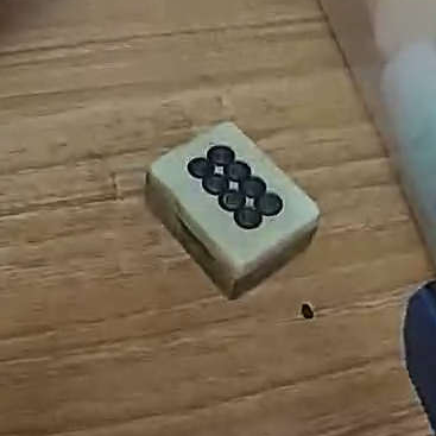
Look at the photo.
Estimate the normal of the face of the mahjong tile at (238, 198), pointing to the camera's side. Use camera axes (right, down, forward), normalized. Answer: x=0.07, y=-0.53, z=-0.85
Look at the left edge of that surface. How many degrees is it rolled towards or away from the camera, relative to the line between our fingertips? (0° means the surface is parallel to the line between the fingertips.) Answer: towards the camera by 2°
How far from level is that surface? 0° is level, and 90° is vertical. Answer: 1°
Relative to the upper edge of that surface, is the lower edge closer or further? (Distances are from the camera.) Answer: closer
